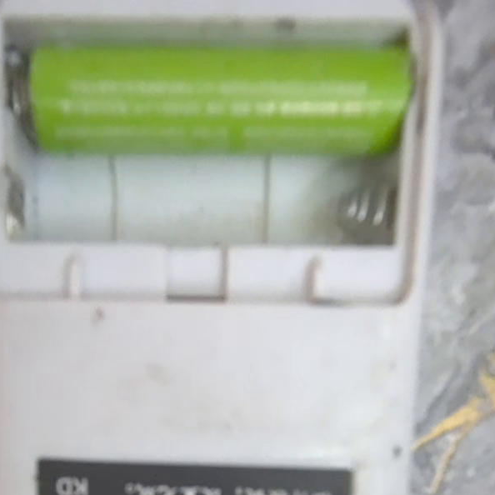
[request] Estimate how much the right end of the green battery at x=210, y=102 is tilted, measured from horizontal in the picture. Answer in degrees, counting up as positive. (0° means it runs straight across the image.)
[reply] 1
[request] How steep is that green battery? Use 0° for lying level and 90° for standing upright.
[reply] 2 deg
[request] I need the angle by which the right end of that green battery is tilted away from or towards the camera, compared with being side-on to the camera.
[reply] 0 deg
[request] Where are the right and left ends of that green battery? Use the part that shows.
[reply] x=410, y=100 and x=15, y=105
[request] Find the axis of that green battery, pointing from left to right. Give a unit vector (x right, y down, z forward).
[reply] x=1.00, y=0.02, z=0.07
